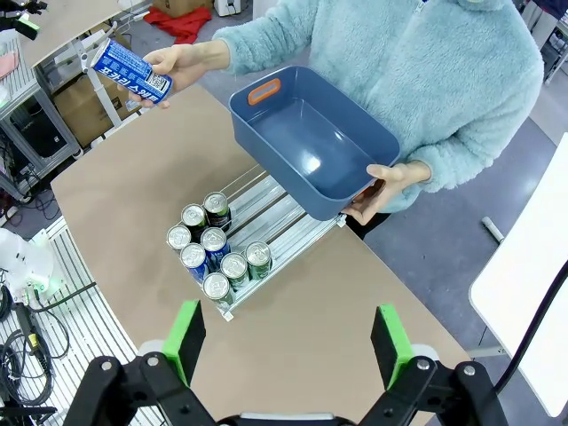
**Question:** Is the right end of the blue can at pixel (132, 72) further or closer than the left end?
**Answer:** Further

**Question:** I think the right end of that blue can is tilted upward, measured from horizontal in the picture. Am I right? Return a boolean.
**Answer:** False

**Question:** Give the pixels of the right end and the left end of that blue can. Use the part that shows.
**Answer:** (166, 95) and (98, 50)

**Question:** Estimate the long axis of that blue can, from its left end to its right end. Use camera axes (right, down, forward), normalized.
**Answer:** [0.50, 0.27, 0.83]

